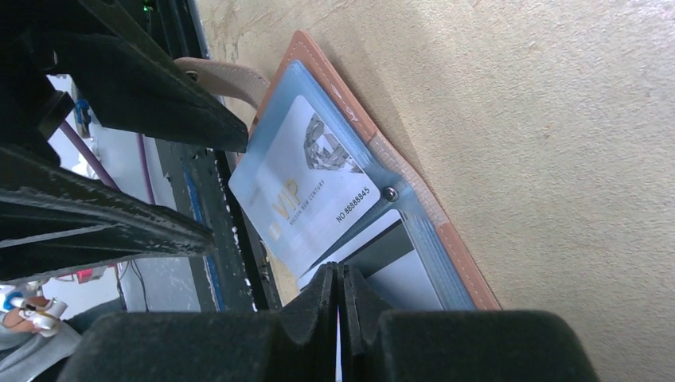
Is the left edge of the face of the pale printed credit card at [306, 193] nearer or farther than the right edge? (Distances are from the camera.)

Farther

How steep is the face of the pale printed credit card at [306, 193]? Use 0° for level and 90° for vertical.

12°

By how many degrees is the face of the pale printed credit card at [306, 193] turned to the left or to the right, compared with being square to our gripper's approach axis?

Left by 43°

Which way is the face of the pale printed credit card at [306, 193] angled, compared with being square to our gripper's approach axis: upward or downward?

Up

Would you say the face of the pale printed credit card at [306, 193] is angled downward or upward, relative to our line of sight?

Down

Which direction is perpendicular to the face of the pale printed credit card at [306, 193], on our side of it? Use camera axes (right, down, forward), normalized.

(-0.66, 0.29, -0.69)

